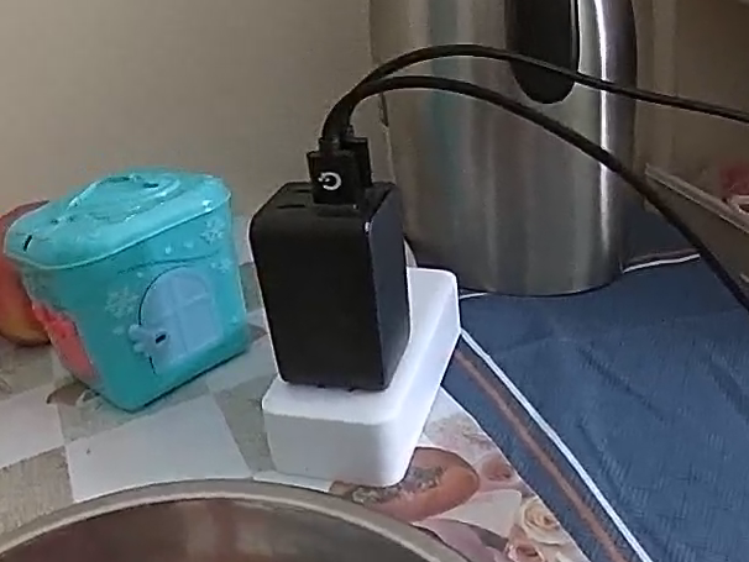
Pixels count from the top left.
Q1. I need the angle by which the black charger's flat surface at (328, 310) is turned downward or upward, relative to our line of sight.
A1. 32° downward

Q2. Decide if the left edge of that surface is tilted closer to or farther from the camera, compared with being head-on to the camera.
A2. Farther from the camera

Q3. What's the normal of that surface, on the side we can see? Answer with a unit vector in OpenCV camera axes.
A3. (-0.21, 0.48, -0.85)

